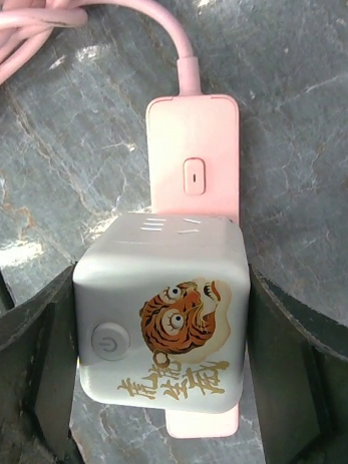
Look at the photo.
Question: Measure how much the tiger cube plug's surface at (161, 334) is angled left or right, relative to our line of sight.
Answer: left by 7 degrees

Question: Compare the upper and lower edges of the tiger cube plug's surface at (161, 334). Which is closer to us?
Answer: upper

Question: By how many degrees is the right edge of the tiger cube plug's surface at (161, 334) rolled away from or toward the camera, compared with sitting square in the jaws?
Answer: toward by 6 degrees

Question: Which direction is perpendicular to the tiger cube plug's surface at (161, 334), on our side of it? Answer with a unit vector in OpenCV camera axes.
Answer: [-0.08, 0.26, -0.96]

